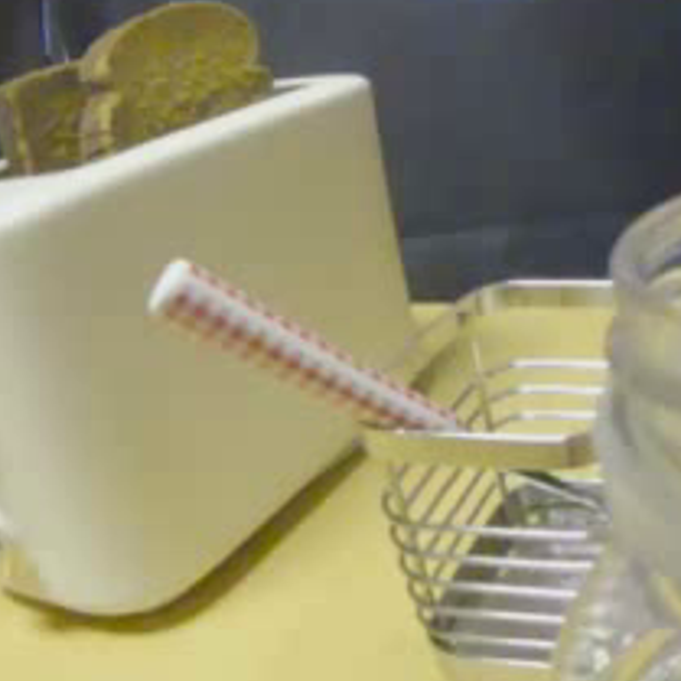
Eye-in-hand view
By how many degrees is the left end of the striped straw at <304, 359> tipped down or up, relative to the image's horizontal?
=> Up by 28 degrees
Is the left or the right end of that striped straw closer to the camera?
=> The left end
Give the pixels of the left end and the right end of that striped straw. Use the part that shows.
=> <158, 279> and <455, 436>
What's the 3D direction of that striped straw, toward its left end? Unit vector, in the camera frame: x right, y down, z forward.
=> (-0.81, -0.48, -0.33)
